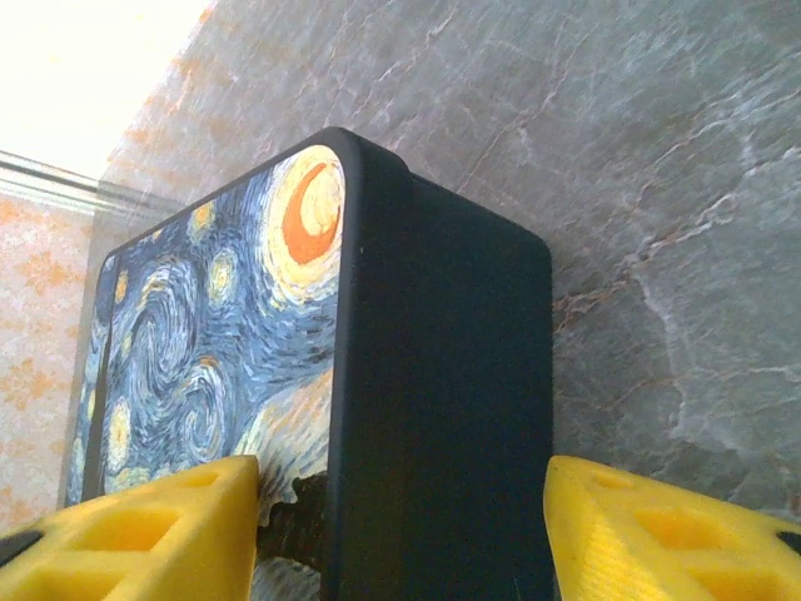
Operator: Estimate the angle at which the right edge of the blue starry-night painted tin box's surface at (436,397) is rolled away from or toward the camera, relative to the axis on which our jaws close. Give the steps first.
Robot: Normal (right, down, forward): [0.73, -0.13, -0.67]
Line between the fingertips: [1.00, 0.00, -0.01]
Result: Away by 48 degrees.
